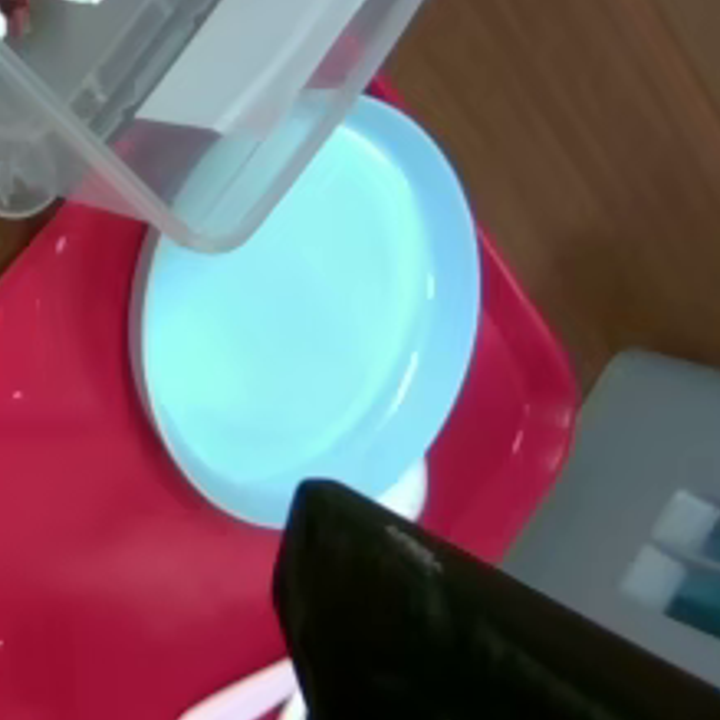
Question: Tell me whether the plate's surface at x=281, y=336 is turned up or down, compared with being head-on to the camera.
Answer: Down

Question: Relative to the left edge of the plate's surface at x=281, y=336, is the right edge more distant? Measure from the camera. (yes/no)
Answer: Yes

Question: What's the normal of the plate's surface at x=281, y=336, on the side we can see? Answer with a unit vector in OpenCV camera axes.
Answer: (0.74, 0.21, -0.64)

